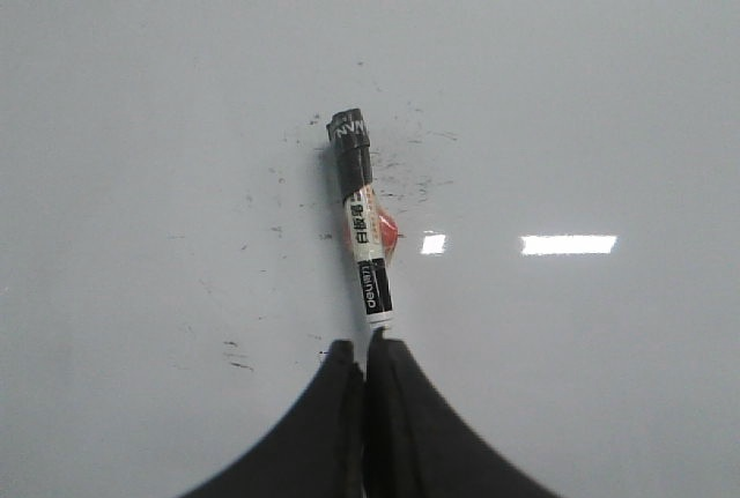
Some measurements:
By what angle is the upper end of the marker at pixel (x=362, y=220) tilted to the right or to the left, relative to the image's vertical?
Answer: 10° to the left.
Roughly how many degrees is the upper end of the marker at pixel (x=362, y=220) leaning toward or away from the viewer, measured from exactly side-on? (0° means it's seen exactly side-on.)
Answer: 4° away from the viewer.
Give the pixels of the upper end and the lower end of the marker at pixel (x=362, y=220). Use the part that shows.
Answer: (x=343, y=110) and (x=381, y=327)
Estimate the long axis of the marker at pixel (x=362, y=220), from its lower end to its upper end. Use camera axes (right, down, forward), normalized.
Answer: [-0.17, -0.99, 0.02]
